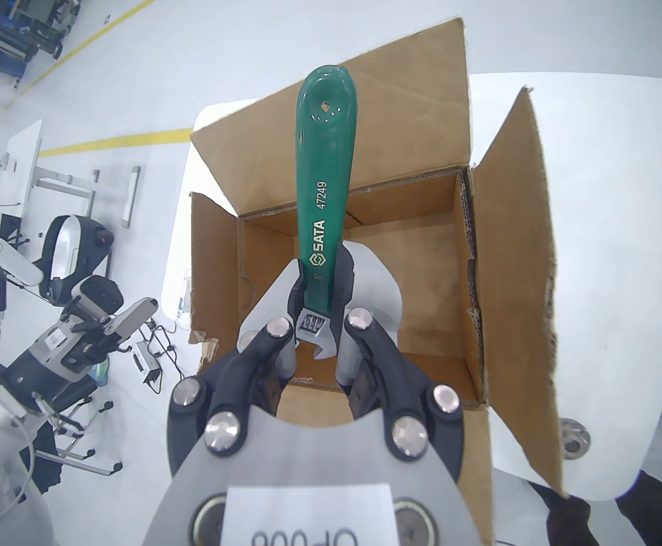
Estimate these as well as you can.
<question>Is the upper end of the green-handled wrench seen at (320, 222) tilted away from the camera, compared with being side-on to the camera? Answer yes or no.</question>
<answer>no</answer>
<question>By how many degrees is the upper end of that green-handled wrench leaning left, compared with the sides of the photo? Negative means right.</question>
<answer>-2</answer>
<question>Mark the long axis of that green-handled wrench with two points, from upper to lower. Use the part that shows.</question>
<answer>(325, 65) and (315, 357)</answer>
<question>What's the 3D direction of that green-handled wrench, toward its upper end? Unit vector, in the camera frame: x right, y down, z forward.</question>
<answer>x=0.06, y=-0.86, z=-0.51</answer>
